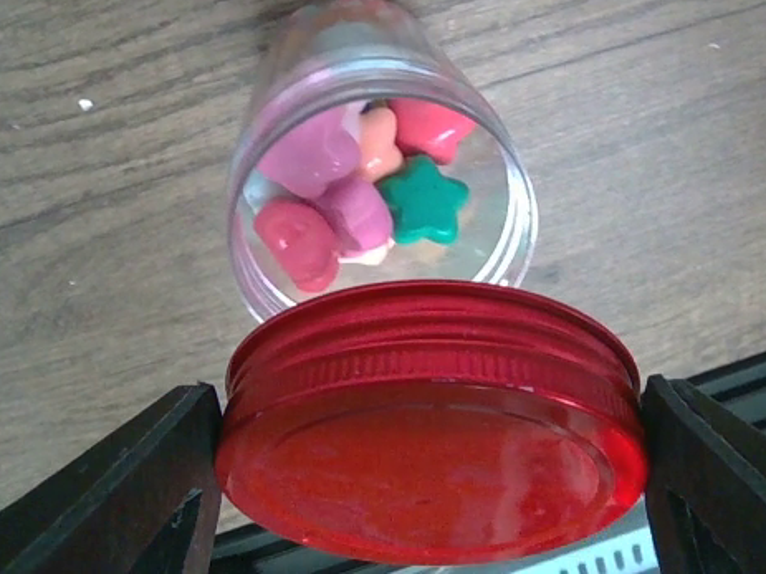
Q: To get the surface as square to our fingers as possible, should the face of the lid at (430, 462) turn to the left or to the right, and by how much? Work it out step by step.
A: Normal (right, down, forward): x=-0.06, y=0.75, z=-0.66
Fingers: x=0.06, y=-0.56, z=0.83
Result: turn it 1 degree right
